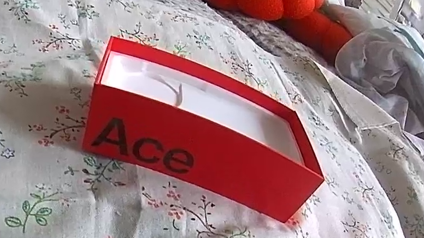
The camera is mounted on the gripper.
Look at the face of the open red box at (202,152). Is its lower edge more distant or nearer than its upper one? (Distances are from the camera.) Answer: more distant
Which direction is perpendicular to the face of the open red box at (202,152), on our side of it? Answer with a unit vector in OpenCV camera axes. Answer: [0.05, 0.54, -0.84]
